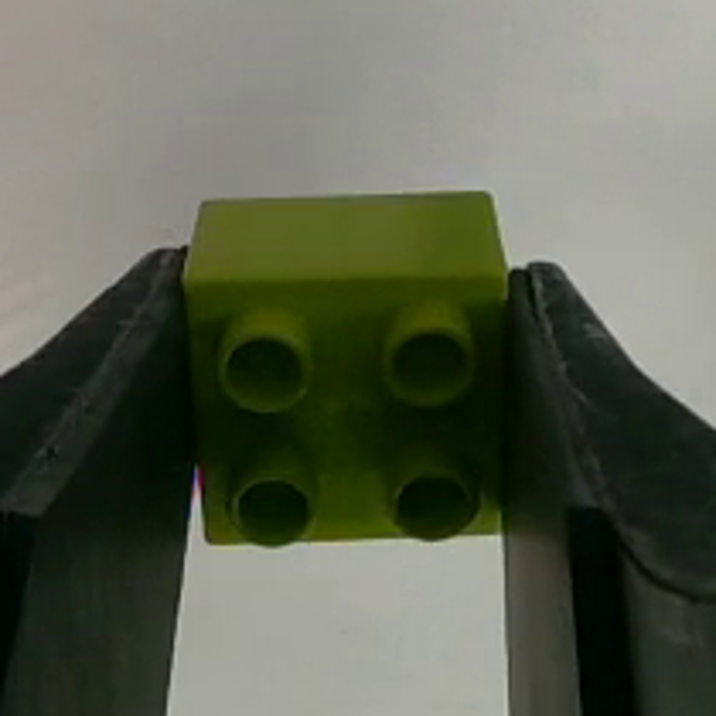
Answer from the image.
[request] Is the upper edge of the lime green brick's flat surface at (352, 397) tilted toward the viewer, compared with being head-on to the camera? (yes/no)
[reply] Yes.
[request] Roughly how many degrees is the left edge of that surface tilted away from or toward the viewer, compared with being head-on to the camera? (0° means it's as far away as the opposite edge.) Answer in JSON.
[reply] {"direction": "away", "degrees": 2}
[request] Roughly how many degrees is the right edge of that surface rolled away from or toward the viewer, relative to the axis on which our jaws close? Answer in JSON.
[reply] {"direction": "none", "degrees": 0}
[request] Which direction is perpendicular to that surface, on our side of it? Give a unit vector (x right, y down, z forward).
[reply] [-0.02, 0.49, -0.87]
